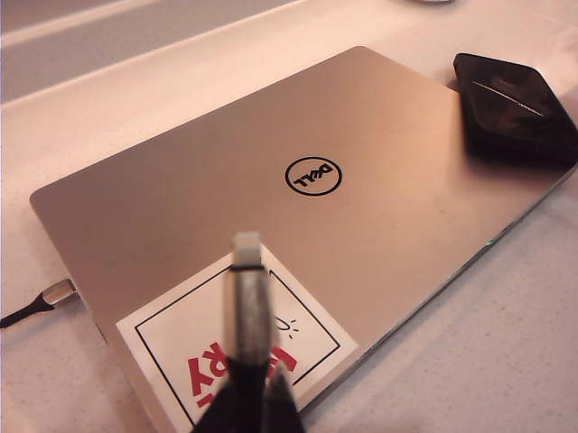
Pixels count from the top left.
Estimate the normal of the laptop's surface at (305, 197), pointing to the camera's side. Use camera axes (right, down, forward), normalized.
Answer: x=-0.03, y=-0.65, z=-0.76
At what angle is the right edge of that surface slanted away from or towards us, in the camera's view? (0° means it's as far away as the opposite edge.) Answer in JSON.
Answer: {"direction": "none", "degrees": 0}
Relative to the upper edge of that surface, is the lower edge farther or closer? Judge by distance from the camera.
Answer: closer
